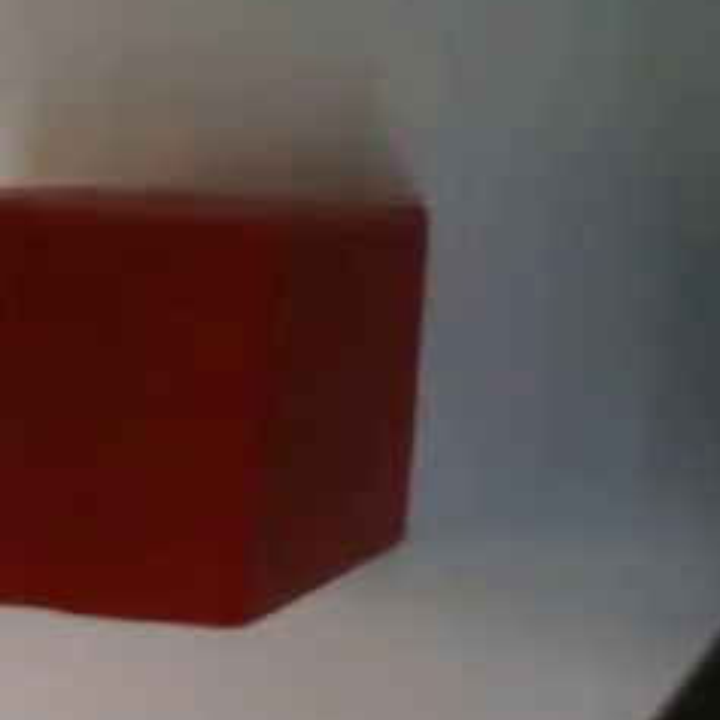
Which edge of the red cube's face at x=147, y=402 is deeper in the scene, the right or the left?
the left edge
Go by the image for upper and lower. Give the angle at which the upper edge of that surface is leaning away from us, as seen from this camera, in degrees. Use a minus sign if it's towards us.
-6
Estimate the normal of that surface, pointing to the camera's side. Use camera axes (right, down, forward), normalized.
[-0.38, 0.07, -0.92]
